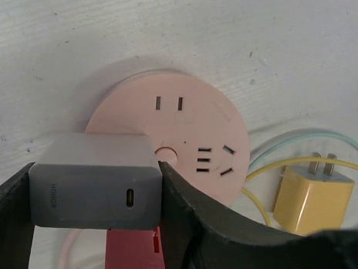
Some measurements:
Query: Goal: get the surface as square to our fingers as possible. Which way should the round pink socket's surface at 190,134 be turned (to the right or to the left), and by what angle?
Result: turn it 3 deg to the right
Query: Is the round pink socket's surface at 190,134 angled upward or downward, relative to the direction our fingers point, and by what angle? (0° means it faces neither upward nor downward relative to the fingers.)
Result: 40 deg upward
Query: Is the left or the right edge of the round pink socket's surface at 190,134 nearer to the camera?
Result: the left edge
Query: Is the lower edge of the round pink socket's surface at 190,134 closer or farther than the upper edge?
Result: farther
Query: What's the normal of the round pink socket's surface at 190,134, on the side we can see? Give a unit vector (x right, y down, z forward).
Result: [0.18, 0.20, -0.96]
